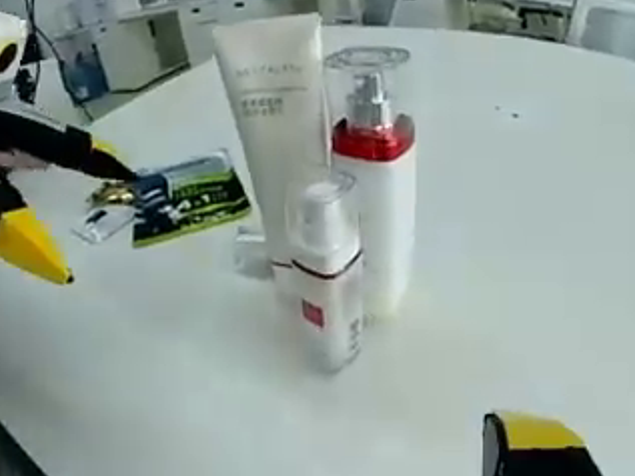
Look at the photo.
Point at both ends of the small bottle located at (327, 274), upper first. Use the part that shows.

(315, 177) and (336, 371)

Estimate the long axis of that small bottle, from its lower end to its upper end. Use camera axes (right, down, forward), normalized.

(-0.11, -0.84, -0.52)

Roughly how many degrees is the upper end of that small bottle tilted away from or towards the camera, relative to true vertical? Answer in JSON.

{"direction": "away", "degrees": 6}

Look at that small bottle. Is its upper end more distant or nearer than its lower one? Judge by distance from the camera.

nearer

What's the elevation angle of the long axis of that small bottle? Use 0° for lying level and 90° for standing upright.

84°

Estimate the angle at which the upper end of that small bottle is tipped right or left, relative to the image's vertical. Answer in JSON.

{"direction": "left", "degrees": 6}

